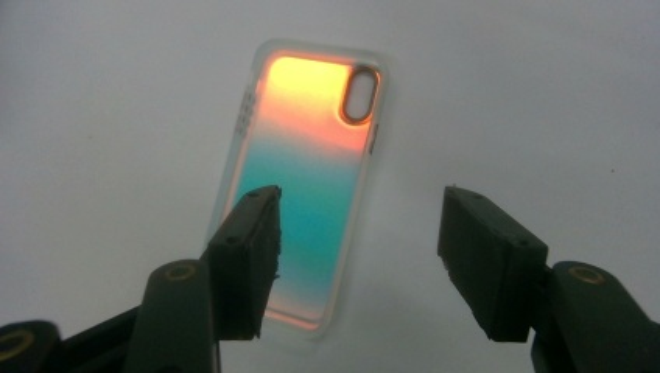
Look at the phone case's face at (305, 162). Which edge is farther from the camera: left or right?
left

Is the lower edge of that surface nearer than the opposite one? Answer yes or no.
yes

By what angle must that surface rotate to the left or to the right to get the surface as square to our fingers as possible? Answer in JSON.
{"turn": "right", "degrees": 12}

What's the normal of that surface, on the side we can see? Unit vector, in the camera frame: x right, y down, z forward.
x=-0.18, y=-0.08, z=-0.98

